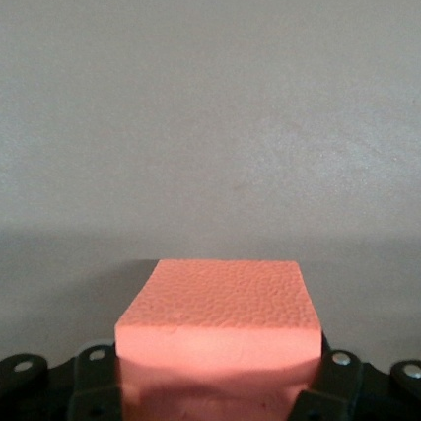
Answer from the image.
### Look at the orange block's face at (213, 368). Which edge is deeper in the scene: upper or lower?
lower

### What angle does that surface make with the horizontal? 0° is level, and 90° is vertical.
13°

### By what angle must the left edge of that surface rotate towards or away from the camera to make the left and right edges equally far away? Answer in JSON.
{"turn": "towards", "degrees": 4}

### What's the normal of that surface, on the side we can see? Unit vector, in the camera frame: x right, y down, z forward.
(-0.07, 0.20, -0.98)

